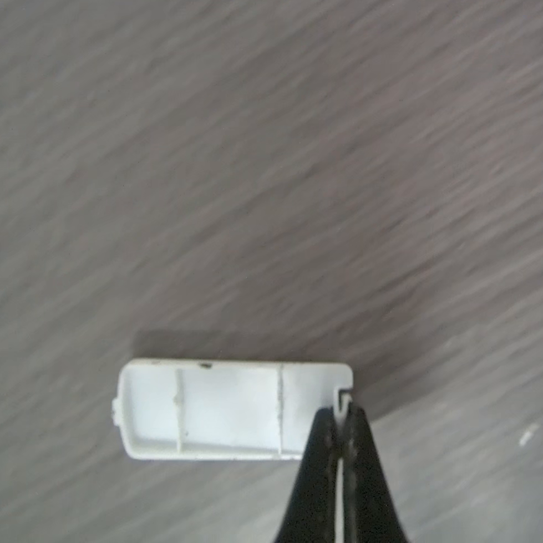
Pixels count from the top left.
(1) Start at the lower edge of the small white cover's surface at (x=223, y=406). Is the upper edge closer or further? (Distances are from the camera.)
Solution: Closer.
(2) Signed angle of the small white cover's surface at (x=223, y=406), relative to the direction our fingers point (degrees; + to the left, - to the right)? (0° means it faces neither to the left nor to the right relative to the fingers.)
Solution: 1
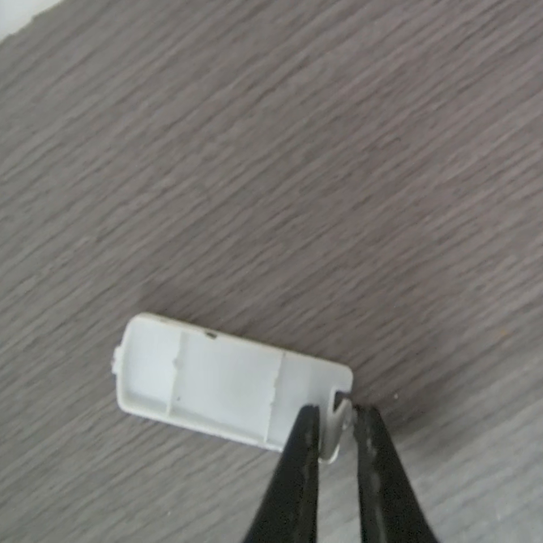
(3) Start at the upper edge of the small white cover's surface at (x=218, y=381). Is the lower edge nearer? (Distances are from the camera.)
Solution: No.
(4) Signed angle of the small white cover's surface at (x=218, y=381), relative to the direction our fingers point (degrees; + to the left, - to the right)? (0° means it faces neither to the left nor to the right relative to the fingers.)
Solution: 4
